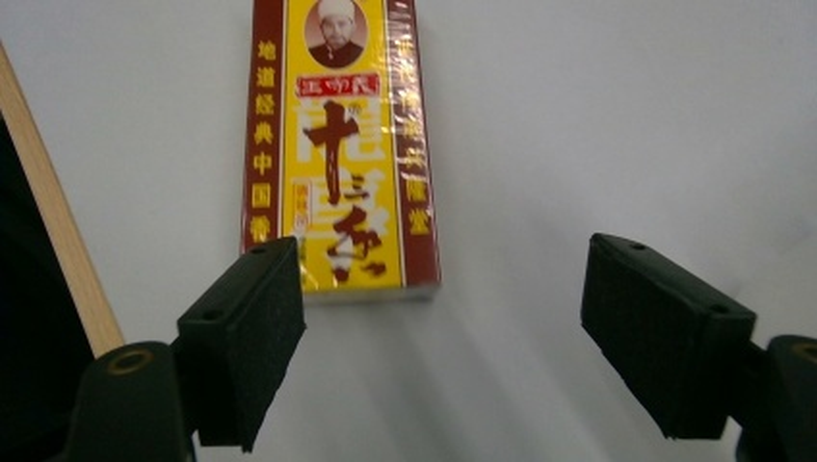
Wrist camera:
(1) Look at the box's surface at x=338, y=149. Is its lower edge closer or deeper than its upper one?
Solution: closer
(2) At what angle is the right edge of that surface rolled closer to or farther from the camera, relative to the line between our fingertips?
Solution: 3 degrees farther
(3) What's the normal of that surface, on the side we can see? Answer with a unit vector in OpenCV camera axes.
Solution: [0.05, -0.27, -0.96]
